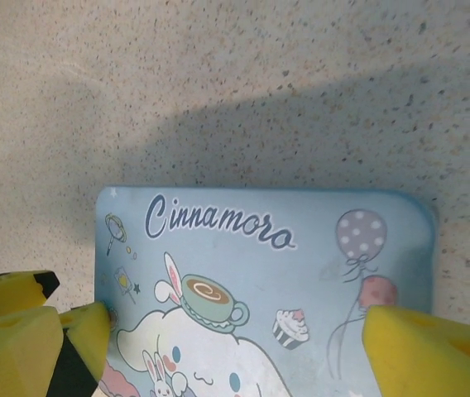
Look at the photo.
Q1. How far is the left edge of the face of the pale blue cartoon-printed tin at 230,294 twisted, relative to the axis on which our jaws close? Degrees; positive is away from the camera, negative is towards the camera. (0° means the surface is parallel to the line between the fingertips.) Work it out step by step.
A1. Normal (right, down, forward): x=-0.54, y=0.00, z=-0.84
Line between the fingertips: x=1.00, y=-0.01, z=0.08
Result: 37

